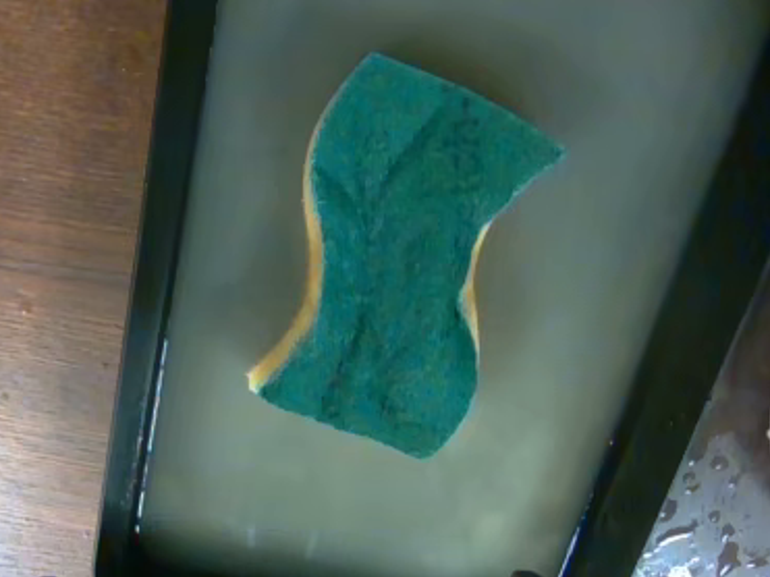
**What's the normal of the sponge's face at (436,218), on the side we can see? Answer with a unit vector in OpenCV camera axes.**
[0.04, 0.18, -0.98]

